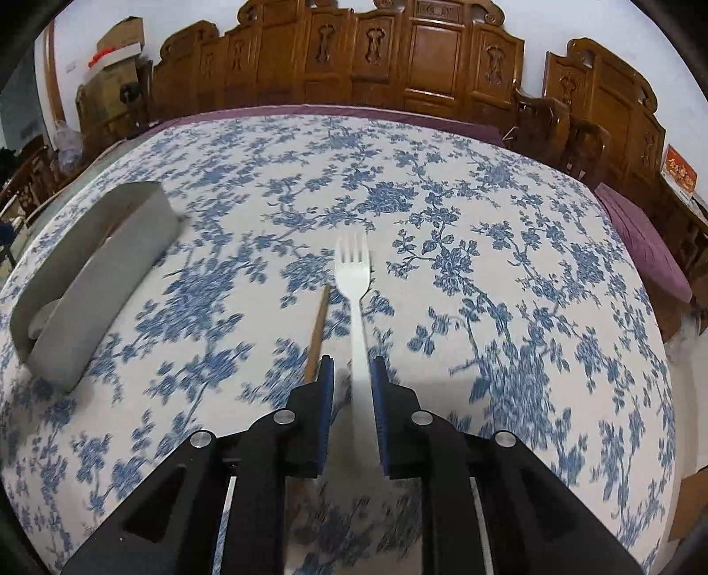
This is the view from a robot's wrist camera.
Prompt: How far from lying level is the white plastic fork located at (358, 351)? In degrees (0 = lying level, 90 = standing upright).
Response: 1 degree

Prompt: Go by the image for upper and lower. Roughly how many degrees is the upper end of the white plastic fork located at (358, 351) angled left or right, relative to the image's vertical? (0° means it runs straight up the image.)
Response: 4 degrees left

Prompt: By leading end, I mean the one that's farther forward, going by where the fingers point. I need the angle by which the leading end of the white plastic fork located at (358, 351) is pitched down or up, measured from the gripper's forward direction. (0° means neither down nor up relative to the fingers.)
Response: 39 degrees up

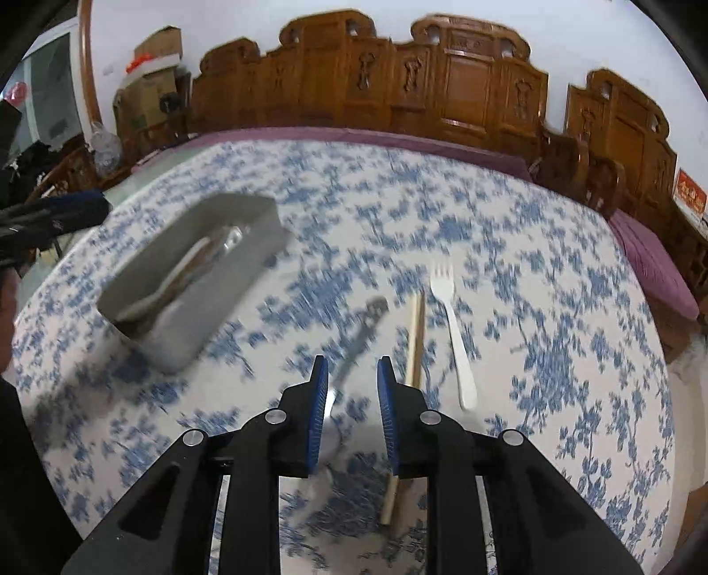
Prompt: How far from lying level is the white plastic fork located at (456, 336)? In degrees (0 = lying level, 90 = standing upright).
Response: 1 degree

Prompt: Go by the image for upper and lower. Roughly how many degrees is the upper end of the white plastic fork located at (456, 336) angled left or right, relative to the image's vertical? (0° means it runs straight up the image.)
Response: 13 degrees left

